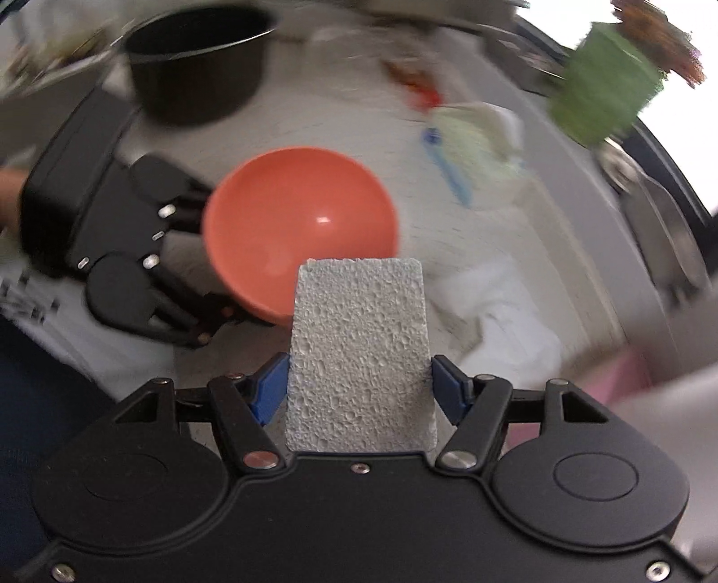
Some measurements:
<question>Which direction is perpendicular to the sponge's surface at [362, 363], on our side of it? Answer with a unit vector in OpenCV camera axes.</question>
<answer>[0.00, -0.44, -0.90]</answer>
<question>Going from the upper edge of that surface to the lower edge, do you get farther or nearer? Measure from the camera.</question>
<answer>Nearer.</answer>
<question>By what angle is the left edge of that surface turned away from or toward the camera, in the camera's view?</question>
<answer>1 degree toward the camera.</answer>
